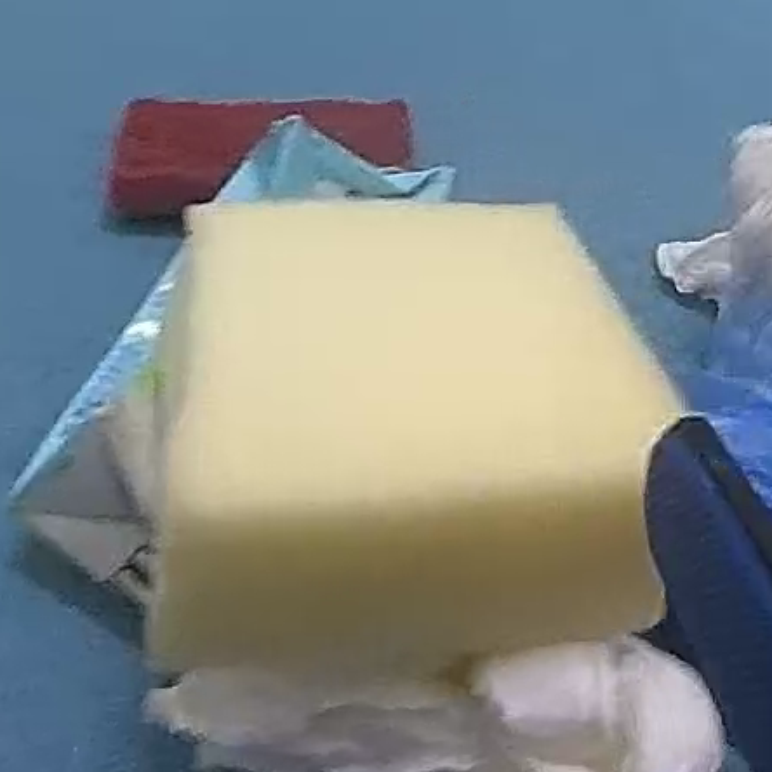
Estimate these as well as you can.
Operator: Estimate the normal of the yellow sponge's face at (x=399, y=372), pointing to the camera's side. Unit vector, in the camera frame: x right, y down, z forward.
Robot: [0.02, -0.77, -0.63]
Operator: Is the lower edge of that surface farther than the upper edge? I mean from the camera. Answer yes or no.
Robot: No
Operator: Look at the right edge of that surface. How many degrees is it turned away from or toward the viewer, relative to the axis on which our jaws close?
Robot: 2 degrees toward
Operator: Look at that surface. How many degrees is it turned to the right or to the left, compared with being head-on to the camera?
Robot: 2 degrees right
